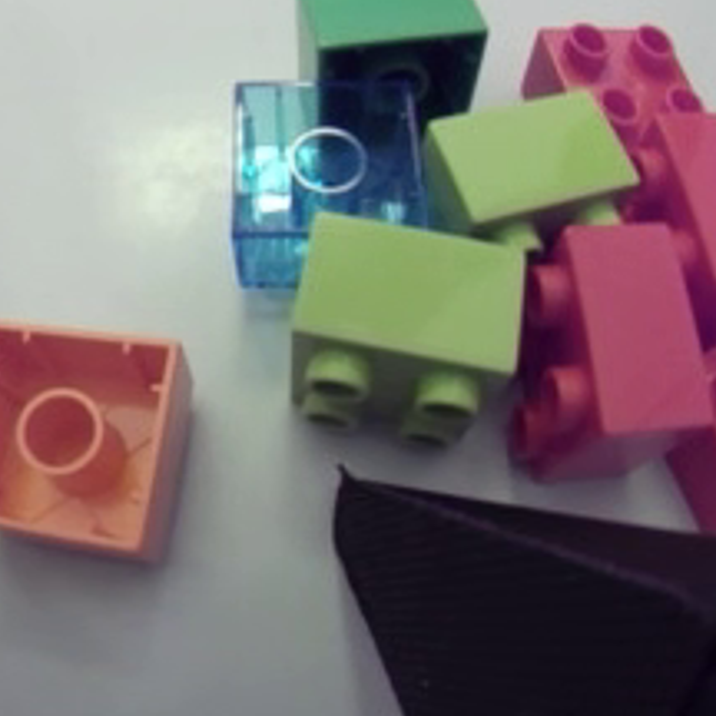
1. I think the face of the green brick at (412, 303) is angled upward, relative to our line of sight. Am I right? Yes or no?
Yes.
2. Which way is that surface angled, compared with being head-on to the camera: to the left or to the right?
To the right.
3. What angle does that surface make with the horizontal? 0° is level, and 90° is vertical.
1°.
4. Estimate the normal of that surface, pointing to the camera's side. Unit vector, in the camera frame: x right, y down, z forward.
x=0.10, y=-0.35, z=-0.93
